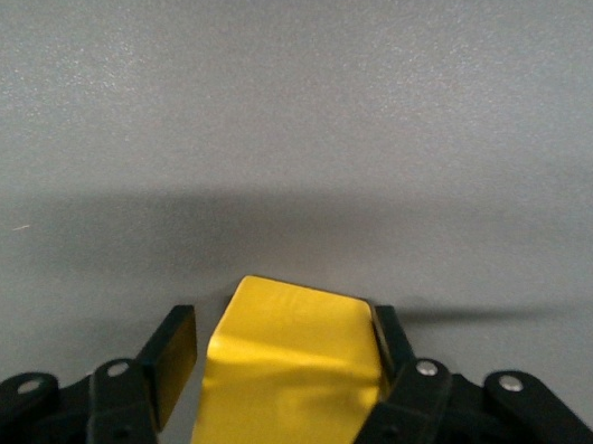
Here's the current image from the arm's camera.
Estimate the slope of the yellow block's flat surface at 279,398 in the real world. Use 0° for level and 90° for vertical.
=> 3°
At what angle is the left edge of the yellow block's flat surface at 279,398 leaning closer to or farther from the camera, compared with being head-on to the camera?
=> Farther from the camera by 2°
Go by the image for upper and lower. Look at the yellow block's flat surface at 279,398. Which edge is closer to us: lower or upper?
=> The upper edge
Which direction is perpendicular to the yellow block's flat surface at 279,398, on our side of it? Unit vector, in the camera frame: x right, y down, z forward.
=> (0.00, 0.23, -0.97)
